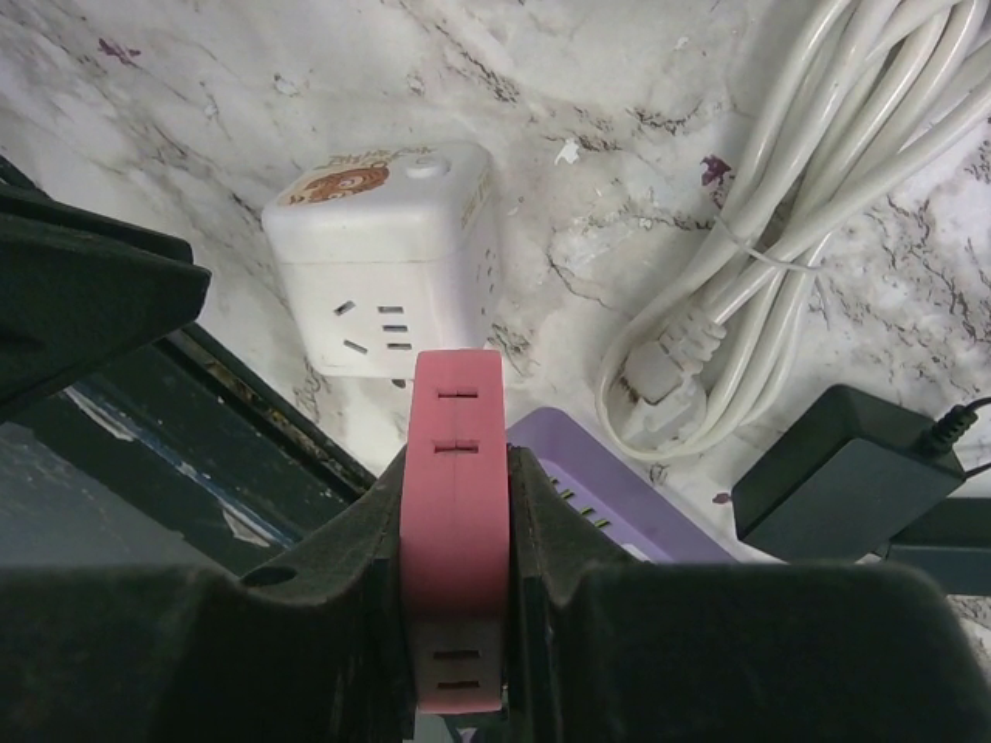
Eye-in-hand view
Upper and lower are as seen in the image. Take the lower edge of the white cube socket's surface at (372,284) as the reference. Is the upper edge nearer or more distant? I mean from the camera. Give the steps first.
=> Normal (right, down, forward): (-0.18, 0.61, -0.78)
Result: nearer
